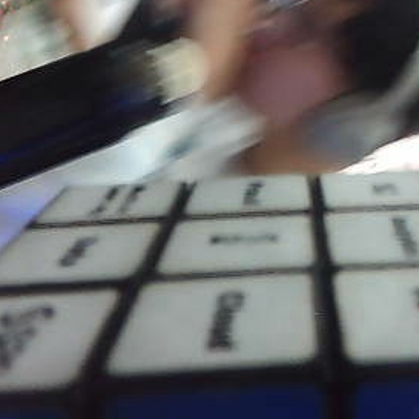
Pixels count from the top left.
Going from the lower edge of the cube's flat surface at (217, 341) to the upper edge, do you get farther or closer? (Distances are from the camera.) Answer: Farther.
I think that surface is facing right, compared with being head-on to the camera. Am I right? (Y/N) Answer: N
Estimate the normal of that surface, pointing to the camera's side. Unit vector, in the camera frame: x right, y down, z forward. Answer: [-0.07, -0.93, -0.36]
